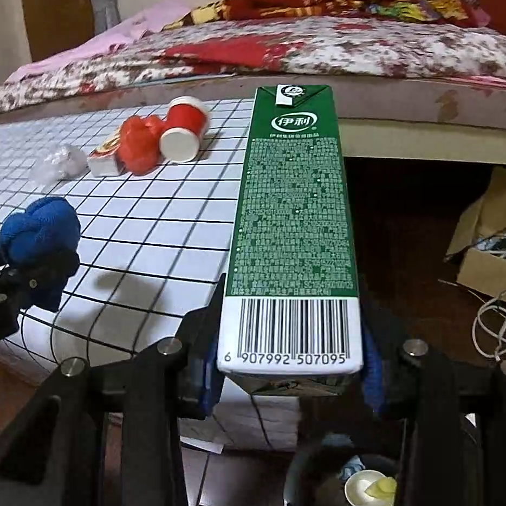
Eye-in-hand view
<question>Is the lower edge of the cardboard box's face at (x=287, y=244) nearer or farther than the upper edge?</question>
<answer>Nearer.</answer>
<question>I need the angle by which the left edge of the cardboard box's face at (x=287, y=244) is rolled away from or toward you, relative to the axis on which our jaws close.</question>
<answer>4° away.</answer>
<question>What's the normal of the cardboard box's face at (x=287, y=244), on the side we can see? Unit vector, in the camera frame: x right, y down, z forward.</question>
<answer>(-0.16, -0.52, -0.84)</answer>
